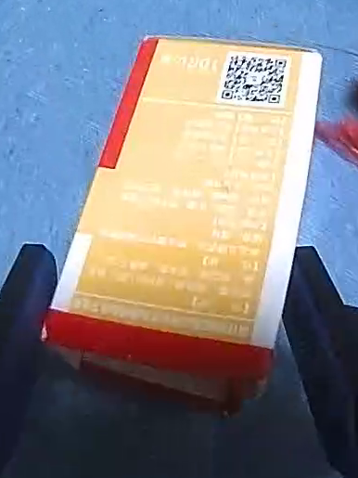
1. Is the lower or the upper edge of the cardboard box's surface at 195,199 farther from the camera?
upper
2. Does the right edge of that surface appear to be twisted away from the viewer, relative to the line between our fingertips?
no
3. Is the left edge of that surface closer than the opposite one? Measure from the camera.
no
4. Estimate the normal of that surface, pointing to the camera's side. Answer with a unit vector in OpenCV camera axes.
(-0.17, -0.37, -0.91)
